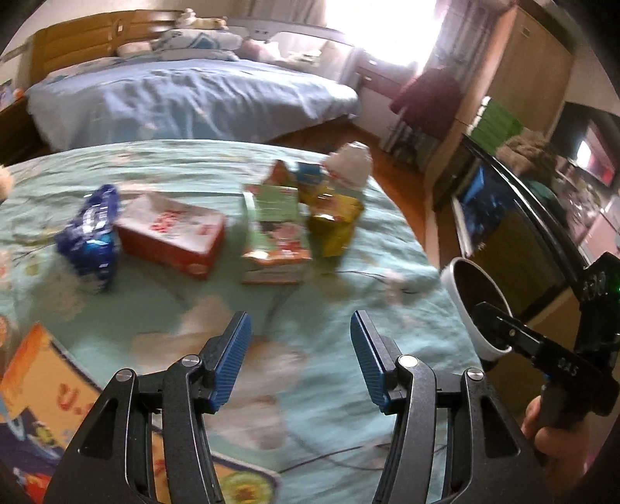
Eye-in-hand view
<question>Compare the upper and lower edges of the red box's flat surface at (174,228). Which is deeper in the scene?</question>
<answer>upper</answer>
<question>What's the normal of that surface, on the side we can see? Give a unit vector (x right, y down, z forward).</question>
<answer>[0.32, -0.68, -0.66]</answer>
